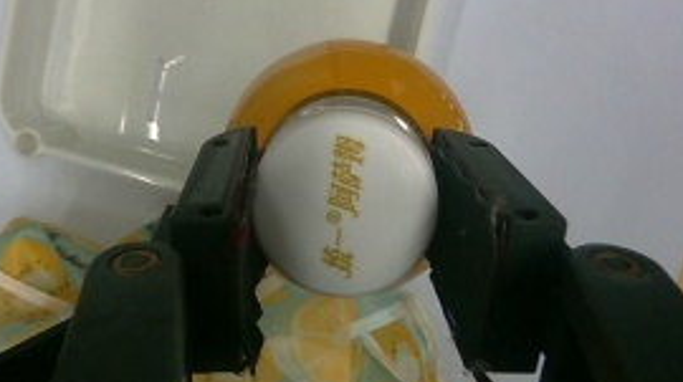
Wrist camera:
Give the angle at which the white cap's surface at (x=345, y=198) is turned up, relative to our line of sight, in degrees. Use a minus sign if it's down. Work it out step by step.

Normal (right, down, forward): x=-0.02, y=0.24, z=-0.97
Result: -15

